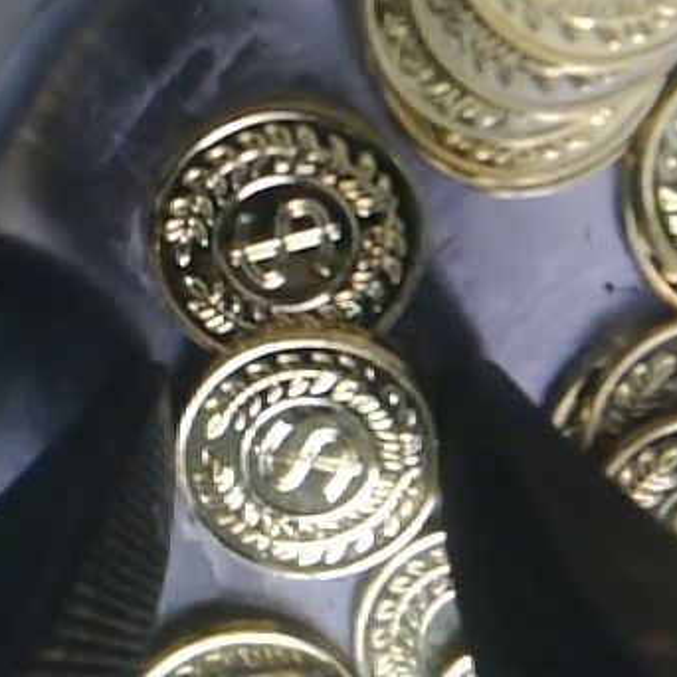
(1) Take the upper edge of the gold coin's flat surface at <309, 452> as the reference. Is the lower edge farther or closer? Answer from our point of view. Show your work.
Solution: Normal (right, down, forward): [0.05, 0.42, -0.91]
Result: farther
